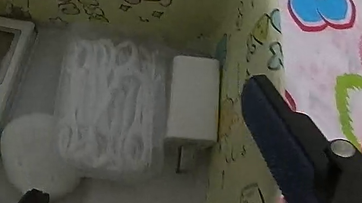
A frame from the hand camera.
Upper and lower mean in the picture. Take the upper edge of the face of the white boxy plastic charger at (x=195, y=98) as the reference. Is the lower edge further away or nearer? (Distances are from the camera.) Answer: nearer
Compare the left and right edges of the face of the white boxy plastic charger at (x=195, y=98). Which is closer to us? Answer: left
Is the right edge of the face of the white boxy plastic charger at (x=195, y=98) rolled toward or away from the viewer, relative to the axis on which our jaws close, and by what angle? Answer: toward by 1°
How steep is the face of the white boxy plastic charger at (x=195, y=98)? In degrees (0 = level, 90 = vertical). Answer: 4°
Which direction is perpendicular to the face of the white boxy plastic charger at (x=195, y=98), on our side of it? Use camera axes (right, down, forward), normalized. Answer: x=0.15, y=-0.29, z=-0.95
